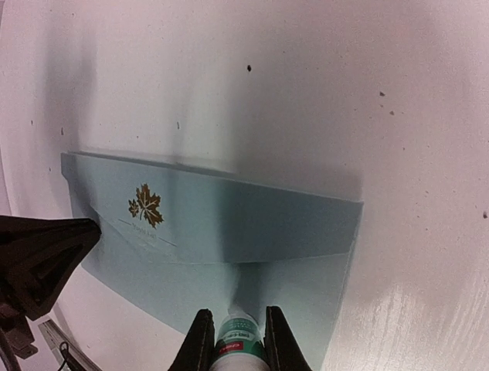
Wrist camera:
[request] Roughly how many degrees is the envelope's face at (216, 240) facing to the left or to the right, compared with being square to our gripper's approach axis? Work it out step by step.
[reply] Normal (right, down, forward): (-0.49, 0.21, -0.85)
Fingers: (-0.02, -0.44, 0.90)
Result: 31° left.
